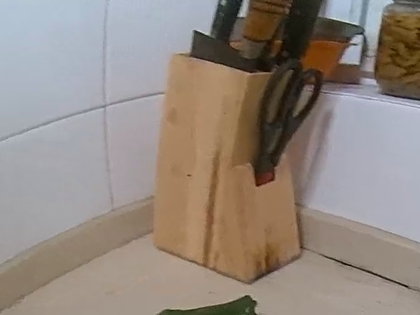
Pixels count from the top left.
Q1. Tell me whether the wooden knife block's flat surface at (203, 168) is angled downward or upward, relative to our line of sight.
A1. Down

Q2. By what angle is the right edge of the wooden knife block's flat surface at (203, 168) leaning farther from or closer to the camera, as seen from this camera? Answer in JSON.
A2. {"direction": "closer", "degrees": 51}

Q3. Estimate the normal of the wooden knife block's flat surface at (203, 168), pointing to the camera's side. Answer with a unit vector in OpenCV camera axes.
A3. [-0.75, 0.18, -0.64]

